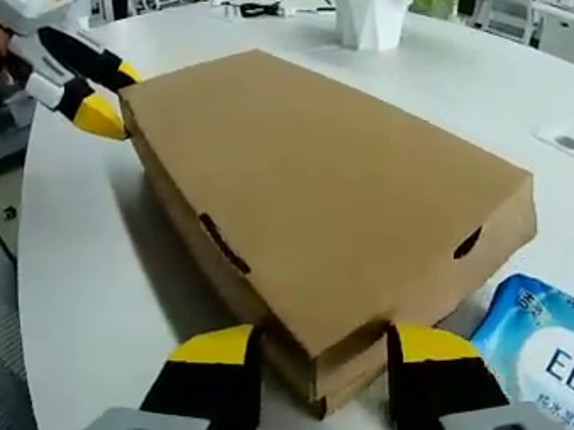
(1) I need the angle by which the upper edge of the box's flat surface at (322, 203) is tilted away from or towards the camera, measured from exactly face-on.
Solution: away from the camera by 48°
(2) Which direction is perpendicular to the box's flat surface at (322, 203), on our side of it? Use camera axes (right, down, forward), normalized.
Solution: [-0.08, -0.72, -0.69]
